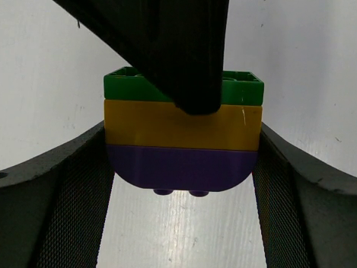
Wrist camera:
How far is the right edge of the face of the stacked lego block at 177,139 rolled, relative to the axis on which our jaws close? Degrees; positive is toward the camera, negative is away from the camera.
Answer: 0
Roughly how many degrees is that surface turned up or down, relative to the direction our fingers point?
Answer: Up by 41°
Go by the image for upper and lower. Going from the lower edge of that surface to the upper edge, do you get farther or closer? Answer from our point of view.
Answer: Closer
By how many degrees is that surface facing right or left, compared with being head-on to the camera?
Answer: Left by 5°
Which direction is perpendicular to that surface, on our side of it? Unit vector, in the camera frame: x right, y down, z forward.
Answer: (-0.07, 0.31, -0.95)
